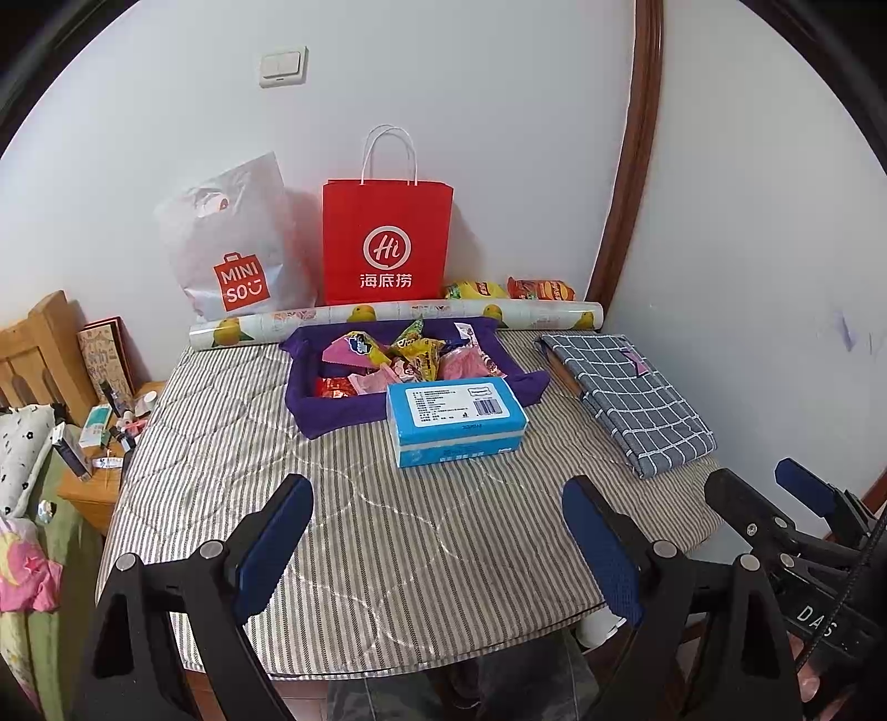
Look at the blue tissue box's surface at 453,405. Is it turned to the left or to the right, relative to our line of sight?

To the right

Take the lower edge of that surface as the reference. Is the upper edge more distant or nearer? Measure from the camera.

More distant

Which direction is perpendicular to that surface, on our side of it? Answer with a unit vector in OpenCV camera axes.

[0.12, -0.81, -0.57]

